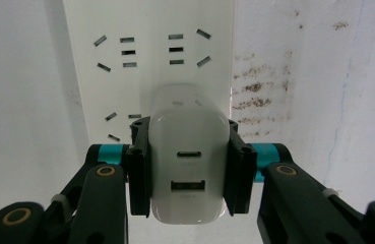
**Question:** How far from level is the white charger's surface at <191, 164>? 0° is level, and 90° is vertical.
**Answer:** 4 deg

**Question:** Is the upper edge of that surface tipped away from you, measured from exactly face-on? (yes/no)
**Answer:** no

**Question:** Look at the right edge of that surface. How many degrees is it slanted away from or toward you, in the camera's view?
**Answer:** away from me by 10 deg

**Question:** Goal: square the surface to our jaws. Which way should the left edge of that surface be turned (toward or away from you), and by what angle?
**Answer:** turn it away from me by 1 deg

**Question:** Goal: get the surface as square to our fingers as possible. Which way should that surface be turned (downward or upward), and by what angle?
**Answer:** 0 deg

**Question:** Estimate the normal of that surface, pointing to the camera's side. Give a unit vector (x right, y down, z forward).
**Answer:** x=0.14, y=0.31, z=-0.94

